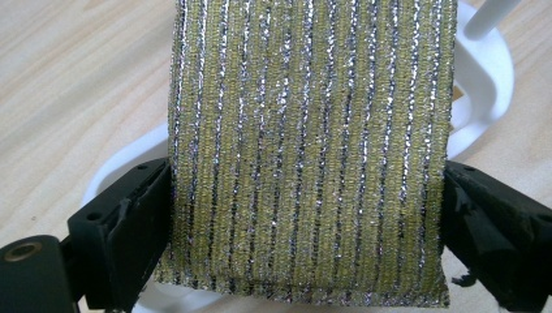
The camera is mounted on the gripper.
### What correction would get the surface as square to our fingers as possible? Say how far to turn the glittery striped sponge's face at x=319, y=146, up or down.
Turn it down by 17°

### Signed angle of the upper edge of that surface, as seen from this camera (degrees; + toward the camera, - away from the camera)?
0

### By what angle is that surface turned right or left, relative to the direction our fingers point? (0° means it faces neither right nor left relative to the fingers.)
Left by 4°

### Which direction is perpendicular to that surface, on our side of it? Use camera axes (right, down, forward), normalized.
[-0.06, 0.03, -1.00]

